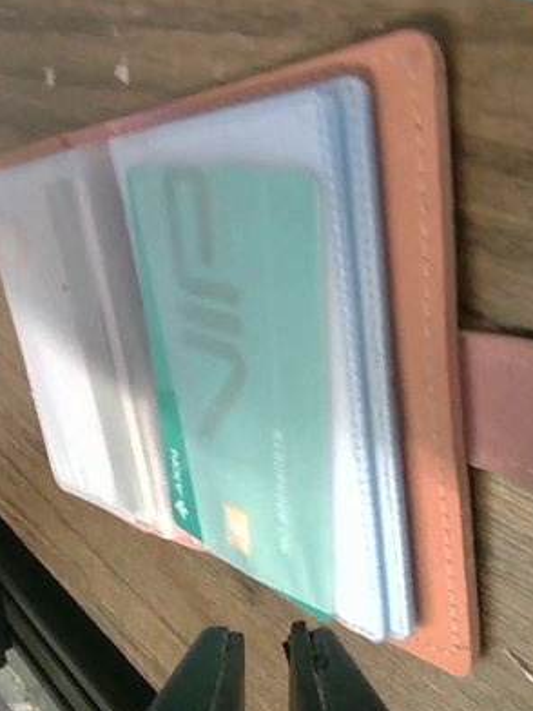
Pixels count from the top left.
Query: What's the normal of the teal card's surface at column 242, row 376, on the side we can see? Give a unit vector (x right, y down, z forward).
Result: x=-0.73, y=0.26, z=-0.63
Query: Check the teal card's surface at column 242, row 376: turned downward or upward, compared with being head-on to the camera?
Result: down
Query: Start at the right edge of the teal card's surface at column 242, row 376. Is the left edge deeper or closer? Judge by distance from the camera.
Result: deeper
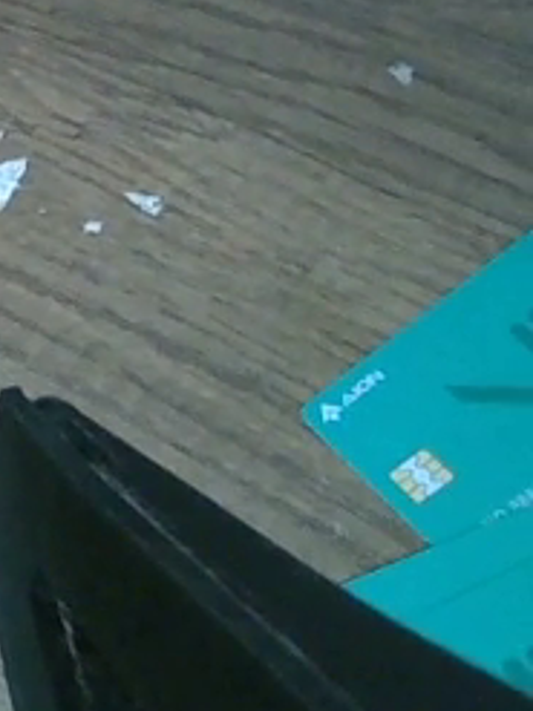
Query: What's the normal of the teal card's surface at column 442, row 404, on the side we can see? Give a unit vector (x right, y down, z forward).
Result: x=-0.03, y=-0.18, z=-0.98
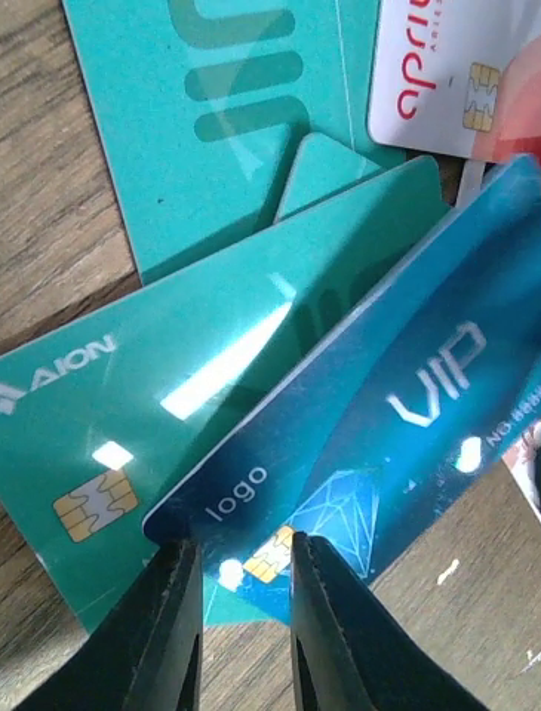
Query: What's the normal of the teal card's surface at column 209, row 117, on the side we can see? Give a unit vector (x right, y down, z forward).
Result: x=0.57, y=0.25, z=-0.78
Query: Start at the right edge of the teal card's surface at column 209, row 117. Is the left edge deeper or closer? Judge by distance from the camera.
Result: closer
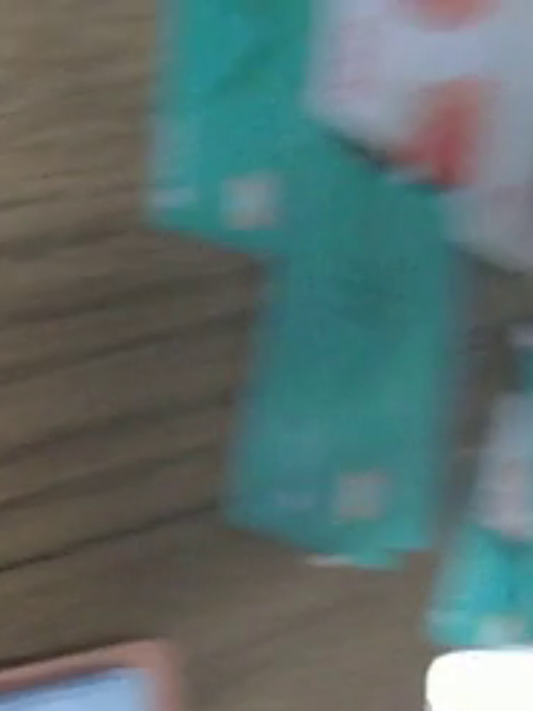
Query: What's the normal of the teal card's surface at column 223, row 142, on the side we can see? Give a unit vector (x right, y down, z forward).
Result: x=0.72, y=-0.15, z=-0.68
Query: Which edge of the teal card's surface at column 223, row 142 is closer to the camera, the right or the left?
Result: left
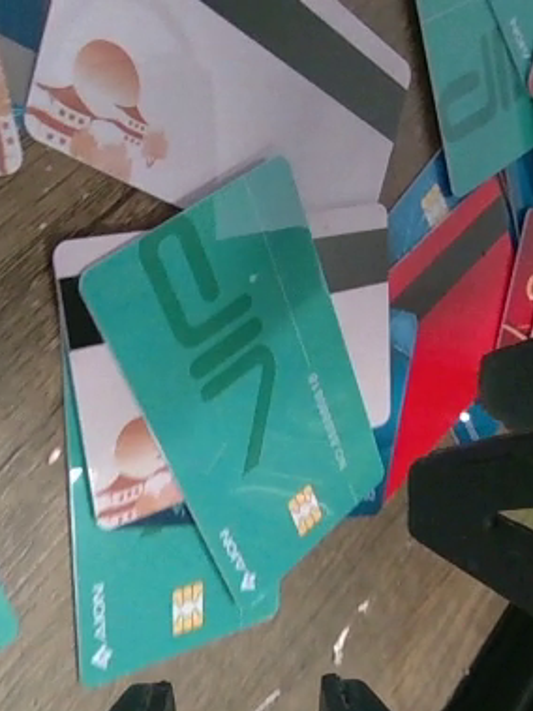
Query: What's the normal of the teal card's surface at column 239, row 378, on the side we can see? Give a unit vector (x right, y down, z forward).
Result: x=0.66, y=0.12, z=-0.74
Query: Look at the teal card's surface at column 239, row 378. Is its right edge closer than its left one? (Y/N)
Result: N
